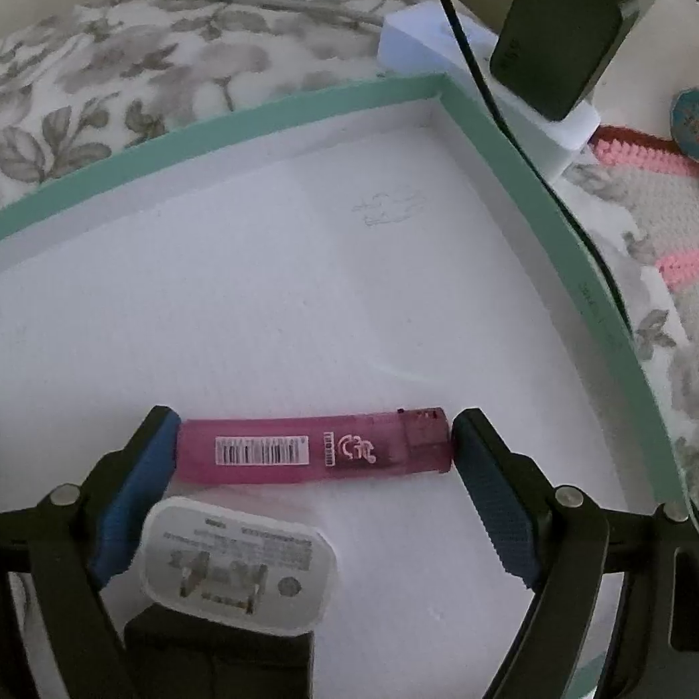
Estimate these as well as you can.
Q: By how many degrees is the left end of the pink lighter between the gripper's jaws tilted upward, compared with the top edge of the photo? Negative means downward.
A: -4
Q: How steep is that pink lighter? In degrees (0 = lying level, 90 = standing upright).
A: 2 degrees
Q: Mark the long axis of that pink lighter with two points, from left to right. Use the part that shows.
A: x=175, y=453 and x=450, y=434
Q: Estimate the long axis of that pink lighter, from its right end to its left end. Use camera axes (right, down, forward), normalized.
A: x=-0.99, y=0.08, z=-0.08
